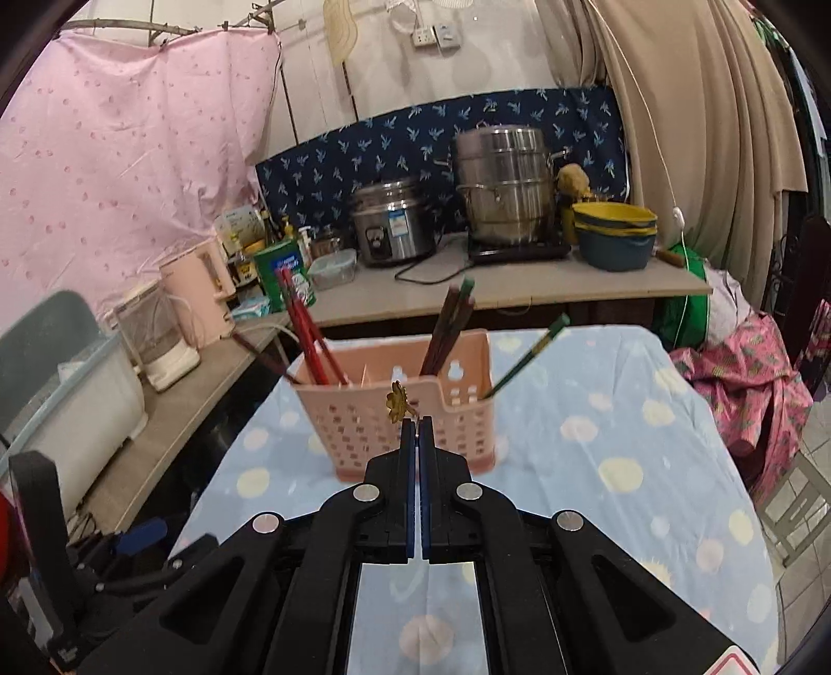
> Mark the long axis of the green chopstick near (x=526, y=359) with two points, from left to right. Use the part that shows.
(x=482, y=401) and (x=568, y=316)
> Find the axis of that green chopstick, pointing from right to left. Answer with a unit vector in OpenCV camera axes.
(-0.31, 0.59, 0.75)
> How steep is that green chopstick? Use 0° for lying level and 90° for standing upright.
55 degrees
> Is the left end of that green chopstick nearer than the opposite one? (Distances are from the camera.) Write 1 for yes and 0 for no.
0
